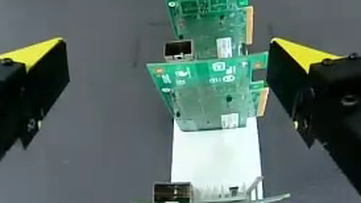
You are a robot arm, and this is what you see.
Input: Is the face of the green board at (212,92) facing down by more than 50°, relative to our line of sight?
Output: Yes
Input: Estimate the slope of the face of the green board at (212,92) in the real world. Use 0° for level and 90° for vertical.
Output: 89°
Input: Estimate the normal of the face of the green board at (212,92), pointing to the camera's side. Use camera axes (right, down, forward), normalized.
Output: x=-0.02, y=0.91, z=-0.41
